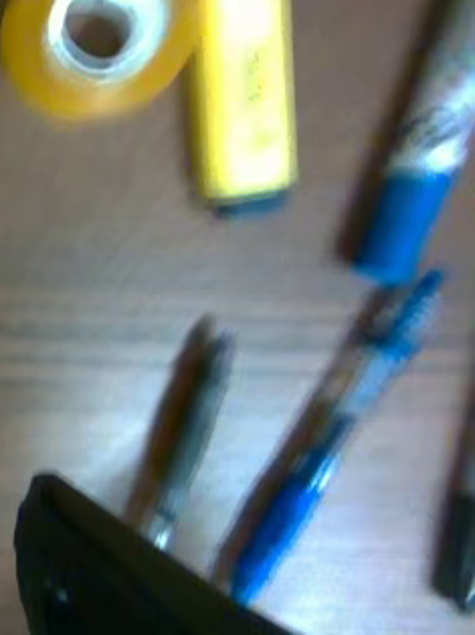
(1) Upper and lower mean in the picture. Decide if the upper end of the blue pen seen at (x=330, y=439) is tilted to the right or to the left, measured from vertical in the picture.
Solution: Right
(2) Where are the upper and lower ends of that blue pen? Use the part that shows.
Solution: (x=433, y=269) and (x=234, y=598)
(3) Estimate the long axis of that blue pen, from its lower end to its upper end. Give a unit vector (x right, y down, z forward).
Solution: x=0.44, y=-0.89, z=0.09
